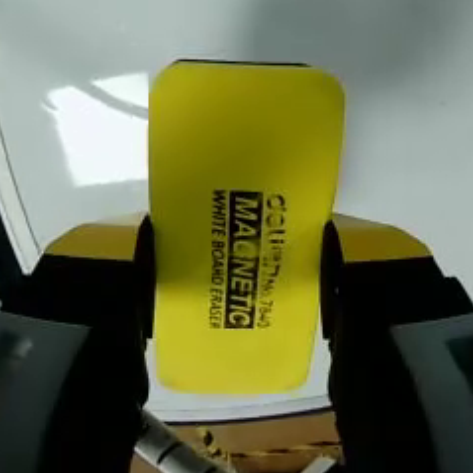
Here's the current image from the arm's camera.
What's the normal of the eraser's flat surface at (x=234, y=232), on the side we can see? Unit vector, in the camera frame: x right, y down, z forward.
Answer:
[0.01, 0.40, -0.92]
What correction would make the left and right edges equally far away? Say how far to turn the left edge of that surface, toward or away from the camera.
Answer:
0°
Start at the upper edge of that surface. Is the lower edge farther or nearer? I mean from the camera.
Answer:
farther
